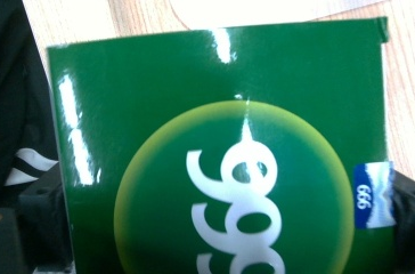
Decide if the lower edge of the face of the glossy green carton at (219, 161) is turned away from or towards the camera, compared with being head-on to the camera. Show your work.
Normal (right, down, forward): (0.07, 0.07, -1.00)
Result: away
